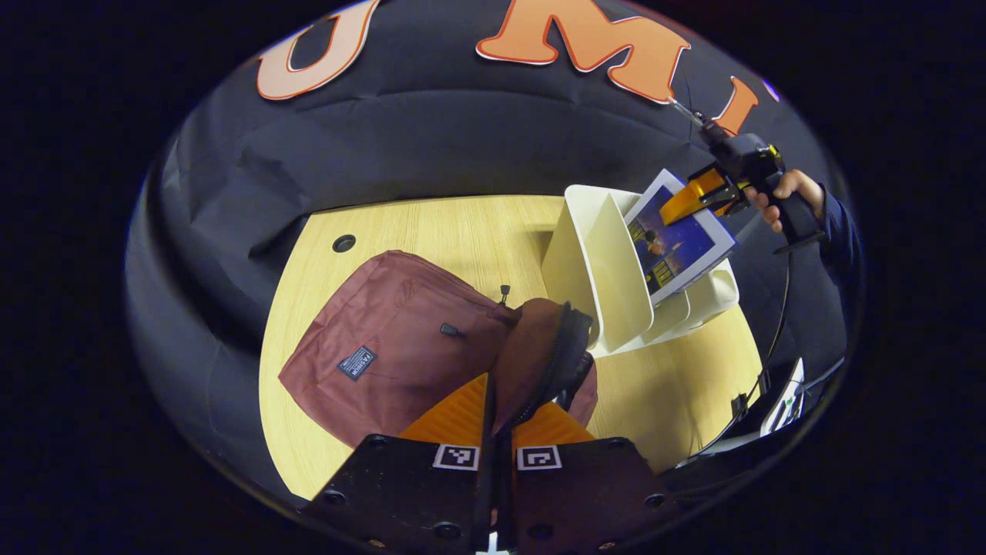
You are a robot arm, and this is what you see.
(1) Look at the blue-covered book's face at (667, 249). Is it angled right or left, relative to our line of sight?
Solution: Left
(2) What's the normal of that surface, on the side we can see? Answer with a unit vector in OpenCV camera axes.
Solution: [-0.98, -0.01, -0.19]
